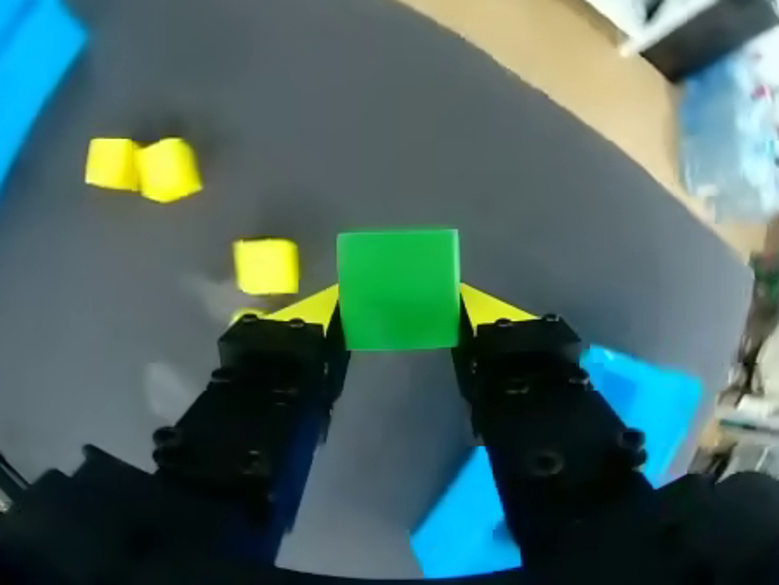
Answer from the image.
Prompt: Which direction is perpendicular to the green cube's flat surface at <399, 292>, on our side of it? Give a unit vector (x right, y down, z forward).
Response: (-0.04, 0.17, -0.98)

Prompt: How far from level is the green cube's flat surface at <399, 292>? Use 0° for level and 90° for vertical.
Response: 11°.

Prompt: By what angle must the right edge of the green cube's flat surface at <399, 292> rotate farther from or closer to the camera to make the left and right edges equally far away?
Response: Turn it 1° farther from the camera.

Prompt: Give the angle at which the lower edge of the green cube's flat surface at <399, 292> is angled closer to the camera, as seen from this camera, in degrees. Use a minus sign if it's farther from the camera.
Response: -10

